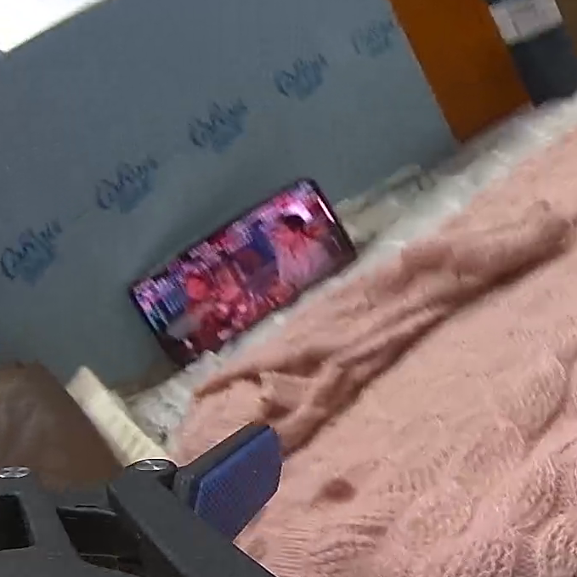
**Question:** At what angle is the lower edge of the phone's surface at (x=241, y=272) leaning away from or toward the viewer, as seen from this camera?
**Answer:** 9° toward

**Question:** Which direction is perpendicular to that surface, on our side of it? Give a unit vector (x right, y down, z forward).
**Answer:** (0.04, -0.14, -0.99)

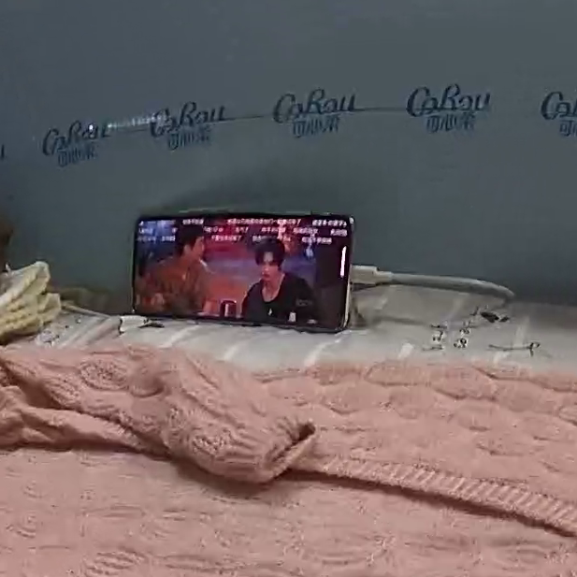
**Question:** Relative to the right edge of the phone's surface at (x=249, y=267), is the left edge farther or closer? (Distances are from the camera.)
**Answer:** farther

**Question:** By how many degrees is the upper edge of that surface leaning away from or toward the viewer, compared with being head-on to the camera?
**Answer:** 7° away

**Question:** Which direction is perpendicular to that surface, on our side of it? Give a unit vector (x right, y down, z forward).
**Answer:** (-0.40, -0.08, -0.91)

